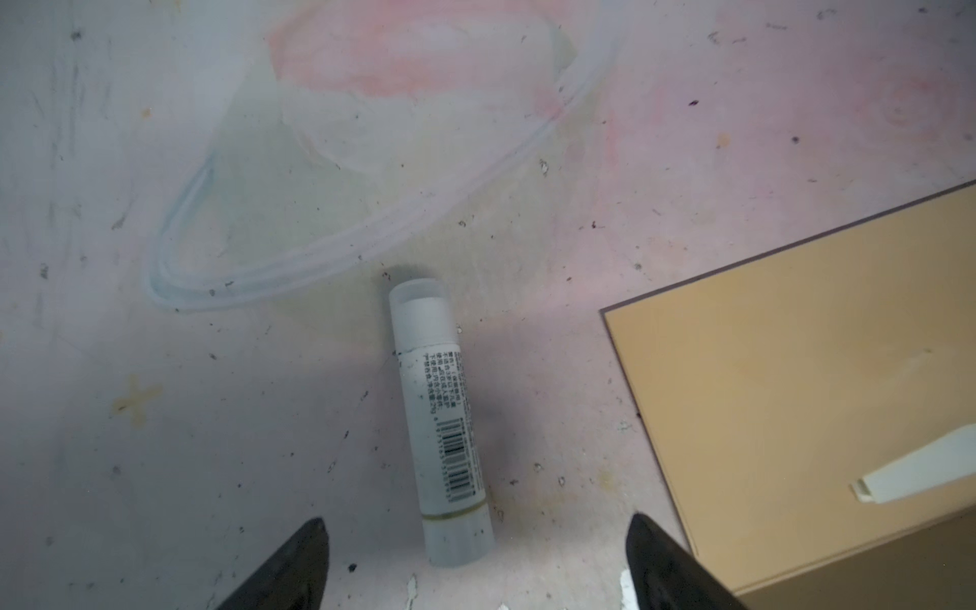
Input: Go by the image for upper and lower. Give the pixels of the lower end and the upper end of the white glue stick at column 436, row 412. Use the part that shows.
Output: column 464, row 564 and column 413, row 280
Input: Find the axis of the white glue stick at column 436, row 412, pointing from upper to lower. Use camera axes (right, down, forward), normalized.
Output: (0.23, 0.94, -0.26)
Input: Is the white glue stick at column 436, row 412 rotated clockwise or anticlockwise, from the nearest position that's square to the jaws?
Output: Anticlockwise
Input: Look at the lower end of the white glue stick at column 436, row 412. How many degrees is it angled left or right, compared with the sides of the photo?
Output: Right by 10°
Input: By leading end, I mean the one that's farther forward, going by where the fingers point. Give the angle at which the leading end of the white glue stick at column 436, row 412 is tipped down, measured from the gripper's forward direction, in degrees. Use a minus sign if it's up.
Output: -51
